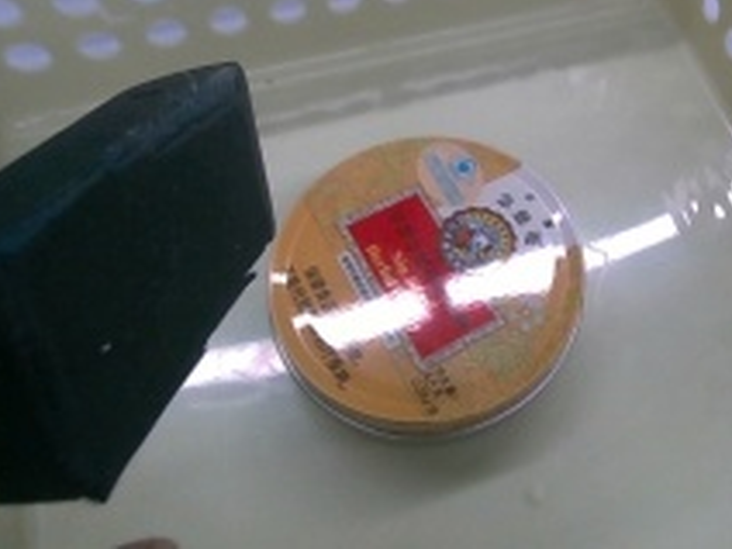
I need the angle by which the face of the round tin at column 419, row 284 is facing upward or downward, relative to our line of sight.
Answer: 22 deg upward
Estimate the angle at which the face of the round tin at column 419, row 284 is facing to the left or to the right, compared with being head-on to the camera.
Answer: 1 deg to the left
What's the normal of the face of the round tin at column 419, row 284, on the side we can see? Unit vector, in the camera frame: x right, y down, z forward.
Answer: [-0.07, -0.38, -0.92]
